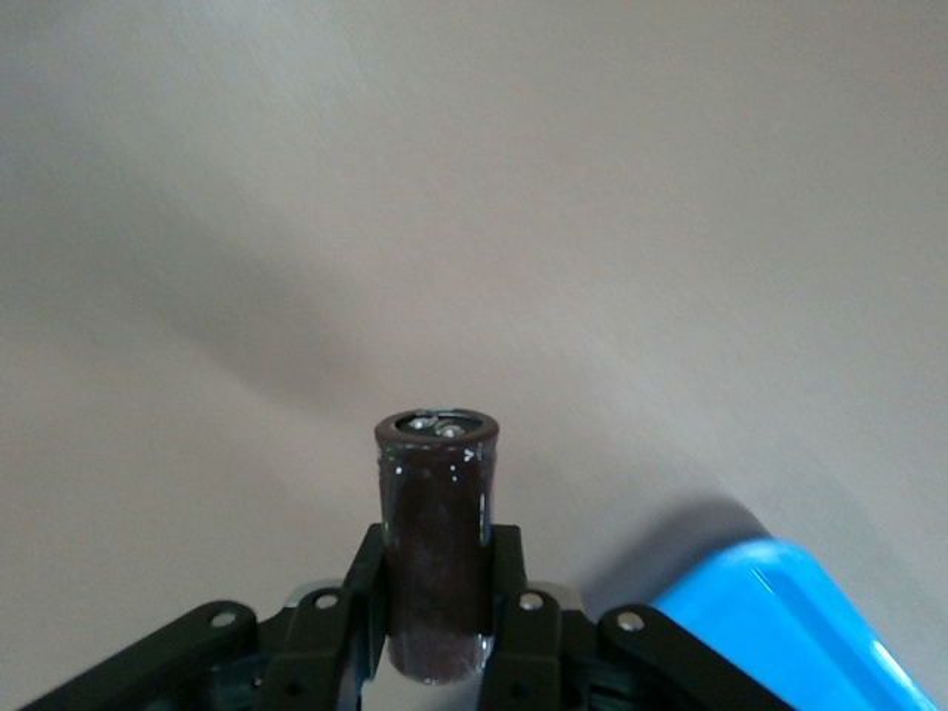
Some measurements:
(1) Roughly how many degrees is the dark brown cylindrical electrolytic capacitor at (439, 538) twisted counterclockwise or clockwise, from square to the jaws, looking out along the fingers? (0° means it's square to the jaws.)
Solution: CW by 1°.
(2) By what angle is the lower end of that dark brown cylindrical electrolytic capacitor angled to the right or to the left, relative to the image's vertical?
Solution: 0°.
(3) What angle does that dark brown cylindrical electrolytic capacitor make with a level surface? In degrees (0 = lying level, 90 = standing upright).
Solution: 3°.
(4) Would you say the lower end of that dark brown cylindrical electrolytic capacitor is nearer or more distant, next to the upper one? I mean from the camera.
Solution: More distant.
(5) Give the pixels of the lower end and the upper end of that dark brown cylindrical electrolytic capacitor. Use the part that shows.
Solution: (440, 683) and (438, 409)
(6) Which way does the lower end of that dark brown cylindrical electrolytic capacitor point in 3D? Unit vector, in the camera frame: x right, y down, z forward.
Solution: x=0.00, y=0.99, z=0.16
